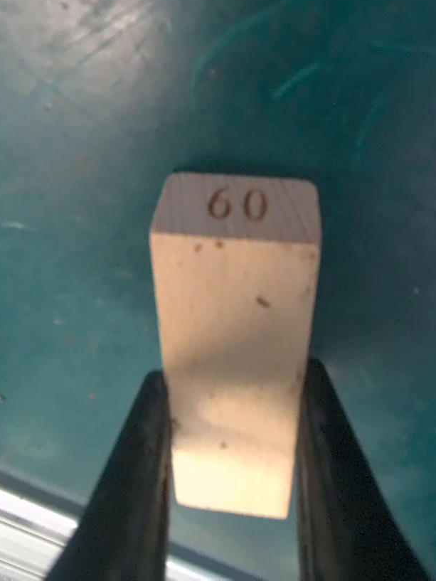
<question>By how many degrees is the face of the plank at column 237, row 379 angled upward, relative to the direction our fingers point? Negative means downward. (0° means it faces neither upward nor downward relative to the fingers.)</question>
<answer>-2</answer>
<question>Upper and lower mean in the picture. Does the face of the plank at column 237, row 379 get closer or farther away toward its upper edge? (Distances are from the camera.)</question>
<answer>closer</answer>
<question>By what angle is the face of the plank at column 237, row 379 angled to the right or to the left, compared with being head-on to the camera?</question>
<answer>2 degrees left</answer>
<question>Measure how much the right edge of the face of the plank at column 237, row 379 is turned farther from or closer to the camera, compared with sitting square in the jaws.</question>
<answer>4 degrees closer</answer>
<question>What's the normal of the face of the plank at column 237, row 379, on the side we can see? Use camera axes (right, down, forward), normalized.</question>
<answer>[-0.05, 0.73, -0.68]</answer>
